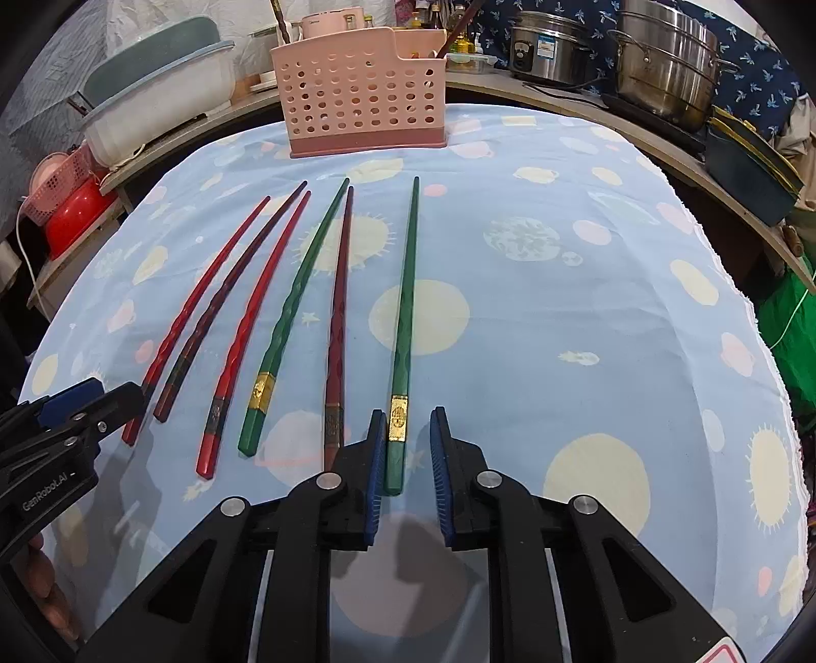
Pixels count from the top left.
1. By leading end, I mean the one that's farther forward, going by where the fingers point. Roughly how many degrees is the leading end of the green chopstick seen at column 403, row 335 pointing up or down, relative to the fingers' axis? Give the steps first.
Ends: upper column 416, row 176; lower column 393, row 495
Axis, lower to upper (right, down, forward): x=0.05, y=-0.79, z=0.62
Fingers: x=0.01, y=-0.22, z=0.98
Result: Up by 39 degrees
